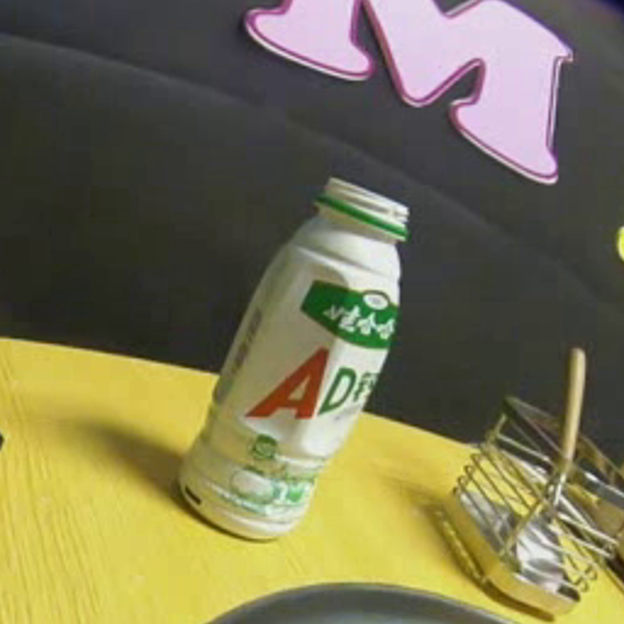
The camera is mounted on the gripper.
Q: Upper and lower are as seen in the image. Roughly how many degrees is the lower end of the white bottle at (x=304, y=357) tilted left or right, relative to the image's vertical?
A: left by 23°
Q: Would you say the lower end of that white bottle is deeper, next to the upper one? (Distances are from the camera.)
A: yep
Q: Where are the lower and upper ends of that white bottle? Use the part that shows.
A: (x=223, y=527) and (x=366, y=189)
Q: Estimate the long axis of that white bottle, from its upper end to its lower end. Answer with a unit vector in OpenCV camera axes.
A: [-0.38, 0.92, 0.09]
